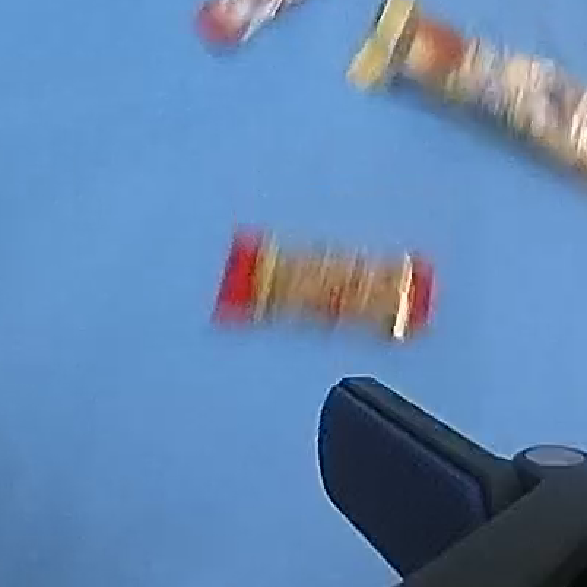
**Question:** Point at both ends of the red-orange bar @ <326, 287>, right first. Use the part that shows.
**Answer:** <433, 305> and <218, 269>

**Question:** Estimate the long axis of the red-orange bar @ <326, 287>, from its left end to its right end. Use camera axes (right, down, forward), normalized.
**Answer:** (0.98, 0.17, -0.06)

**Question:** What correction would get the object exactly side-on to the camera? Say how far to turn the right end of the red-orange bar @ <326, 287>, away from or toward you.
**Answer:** Turn it away from me by 2 deg.

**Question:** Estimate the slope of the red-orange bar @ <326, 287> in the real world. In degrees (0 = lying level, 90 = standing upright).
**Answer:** 6 deg.

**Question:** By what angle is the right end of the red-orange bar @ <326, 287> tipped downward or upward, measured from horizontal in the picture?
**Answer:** Downward by 9 deg.

